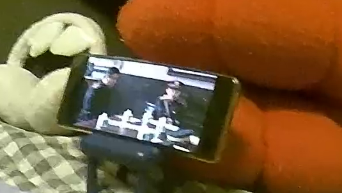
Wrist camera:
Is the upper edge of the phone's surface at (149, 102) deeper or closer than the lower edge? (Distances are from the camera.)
deeper

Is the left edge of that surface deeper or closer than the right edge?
deeper

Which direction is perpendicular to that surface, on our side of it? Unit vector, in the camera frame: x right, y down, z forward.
x=-0.36, y=-0.36, z=-0.86

